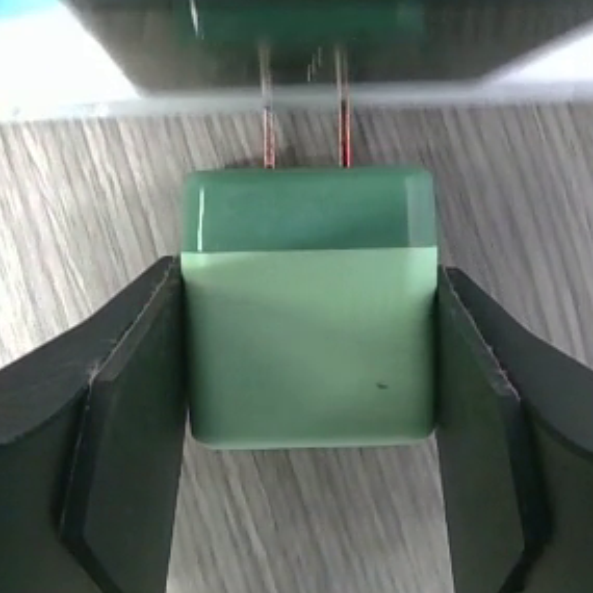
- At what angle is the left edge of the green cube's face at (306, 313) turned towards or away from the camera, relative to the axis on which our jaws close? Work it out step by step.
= Normal (right, down, forward): x=-0.01, y=0.16, z=-0.99
Line between the fingertips: x=1.00, y=0.01, z=-0.04
Result: Towards the camera by 1°.
